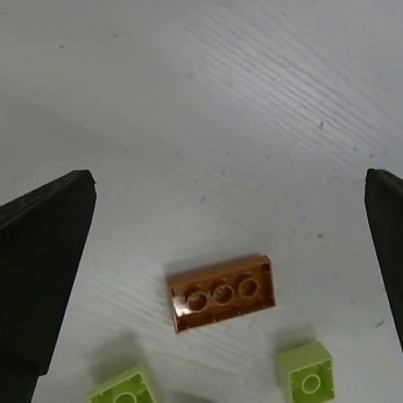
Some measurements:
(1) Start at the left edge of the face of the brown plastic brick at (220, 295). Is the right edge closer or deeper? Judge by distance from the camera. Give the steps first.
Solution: Normal (right, down, forward): x=0.20, y=0.23, z=-0.95
Result: Deeper.
